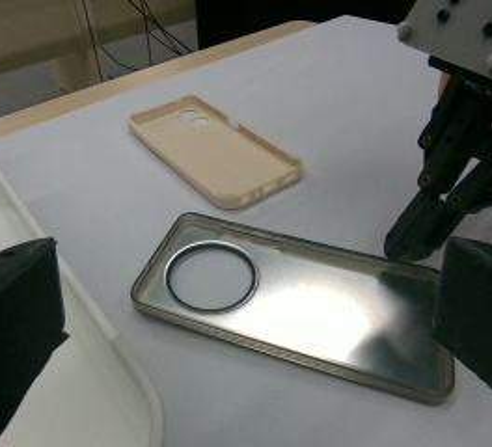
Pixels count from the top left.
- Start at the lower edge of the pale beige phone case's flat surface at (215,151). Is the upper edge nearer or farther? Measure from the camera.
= Farther
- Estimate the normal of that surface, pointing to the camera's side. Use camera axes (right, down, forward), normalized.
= x=-0.01, y=-0.75, z=-0.67
